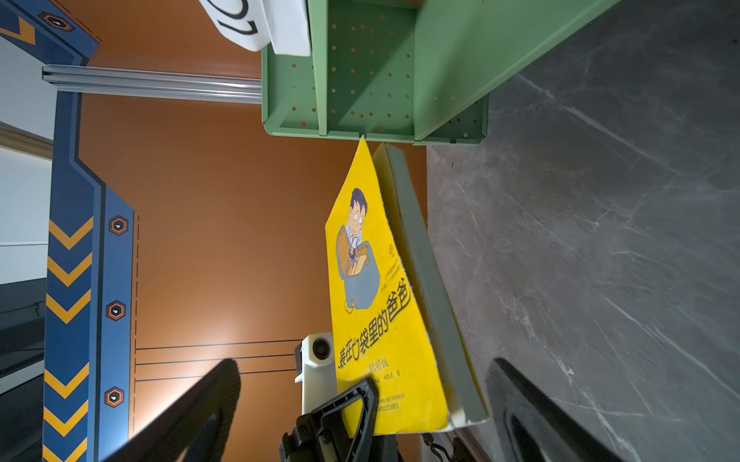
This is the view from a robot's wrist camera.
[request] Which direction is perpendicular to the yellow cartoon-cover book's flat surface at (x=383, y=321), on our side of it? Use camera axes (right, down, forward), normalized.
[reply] (-0.86, -0.09, -0.50)
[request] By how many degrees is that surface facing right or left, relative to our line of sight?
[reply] 57 degrees left
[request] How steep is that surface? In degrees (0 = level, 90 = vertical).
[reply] 21 degrees
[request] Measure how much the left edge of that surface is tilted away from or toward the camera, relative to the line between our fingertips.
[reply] 62 degrees away
